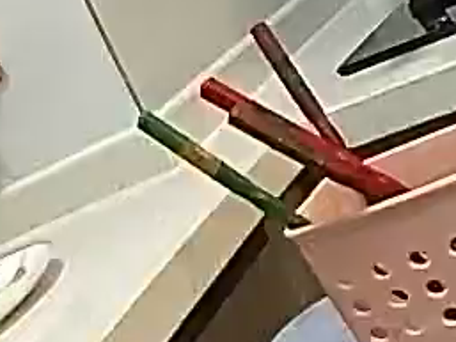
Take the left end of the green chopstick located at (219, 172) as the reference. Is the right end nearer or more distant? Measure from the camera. more distant
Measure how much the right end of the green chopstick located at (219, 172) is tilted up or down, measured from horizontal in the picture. 34 degrees down
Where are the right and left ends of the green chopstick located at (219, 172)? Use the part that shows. (303, 227) and (137, 115)
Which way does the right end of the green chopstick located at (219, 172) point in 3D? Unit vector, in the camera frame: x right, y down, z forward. x=0.82, y=0.54, z=0.15
